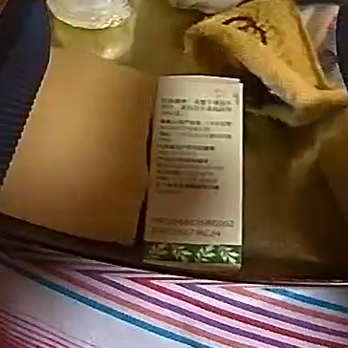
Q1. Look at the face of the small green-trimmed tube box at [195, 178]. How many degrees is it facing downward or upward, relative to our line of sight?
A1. 16 degrees up.

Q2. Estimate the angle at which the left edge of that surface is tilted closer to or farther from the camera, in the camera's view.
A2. 0 degrees.

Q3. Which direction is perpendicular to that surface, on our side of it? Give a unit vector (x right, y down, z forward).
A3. (-0.03, -0.29, -0.96)

